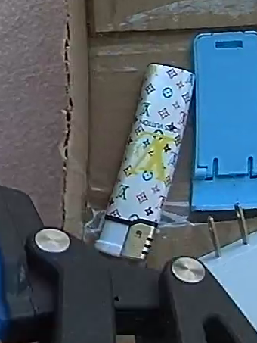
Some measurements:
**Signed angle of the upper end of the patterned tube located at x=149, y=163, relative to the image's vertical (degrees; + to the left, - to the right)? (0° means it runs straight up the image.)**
-17

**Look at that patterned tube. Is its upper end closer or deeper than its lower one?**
Deeper

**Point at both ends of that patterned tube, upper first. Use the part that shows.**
x=173, y=66 and x=116, y=256

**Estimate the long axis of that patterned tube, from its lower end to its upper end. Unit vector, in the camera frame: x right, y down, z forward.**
[0.29, -0.94, 0.17]

